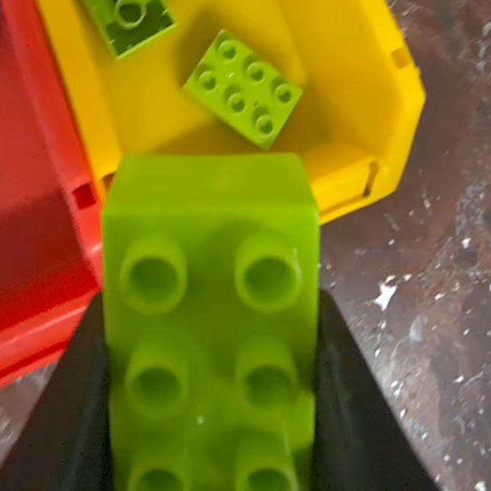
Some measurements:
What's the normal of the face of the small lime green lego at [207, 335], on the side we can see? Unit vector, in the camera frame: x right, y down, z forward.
(0.09, 0.46, -0.88)

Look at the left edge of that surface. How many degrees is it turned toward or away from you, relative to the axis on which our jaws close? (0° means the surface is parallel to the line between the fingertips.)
1° toward.

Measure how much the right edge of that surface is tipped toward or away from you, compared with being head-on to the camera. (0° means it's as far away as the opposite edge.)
2° away.

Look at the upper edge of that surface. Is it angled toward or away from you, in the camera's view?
Toward.

